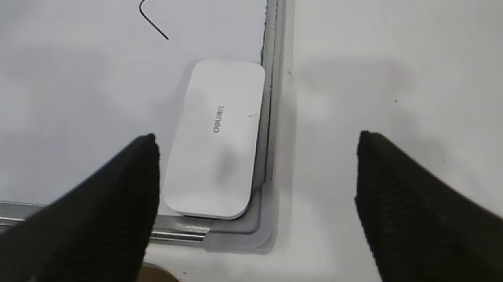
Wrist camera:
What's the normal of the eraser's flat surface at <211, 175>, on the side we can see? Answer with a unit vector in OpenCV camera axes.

x=-0.03, y=-0.33, z=-0.94

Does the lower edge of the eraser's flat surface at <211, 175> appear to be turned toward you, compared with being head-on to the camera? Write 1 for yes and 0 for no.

1

